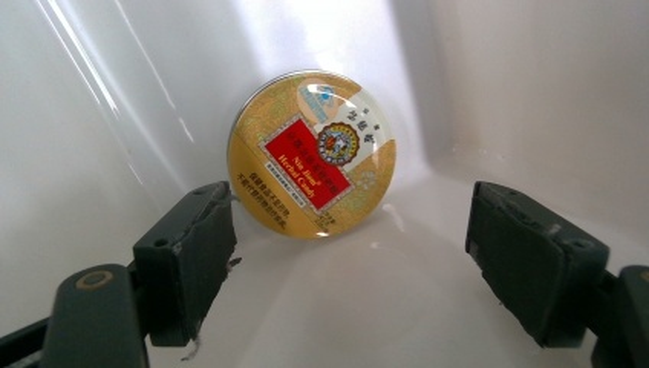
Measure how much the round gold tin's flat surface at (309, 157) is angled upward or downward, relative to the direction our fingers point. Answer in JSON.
{"direction": "down", "degrees": 1}
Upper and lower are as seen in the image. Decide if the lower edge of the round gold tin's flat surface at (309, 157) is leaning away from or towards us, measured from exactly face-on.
away
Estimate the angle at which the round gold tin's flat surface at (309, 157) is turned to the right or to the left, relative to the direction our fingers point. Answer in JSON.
{"direction": "right", "degrees": 10}
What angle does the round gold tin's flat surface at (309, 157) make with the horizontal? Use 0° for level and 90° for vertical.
0°
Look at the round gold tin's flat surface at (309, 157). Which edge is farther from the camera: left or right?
the right edge
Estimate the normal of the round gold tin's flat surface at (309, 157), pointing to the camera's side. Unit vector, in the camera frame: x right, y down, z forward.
(0.19, 0.31, -0.93)
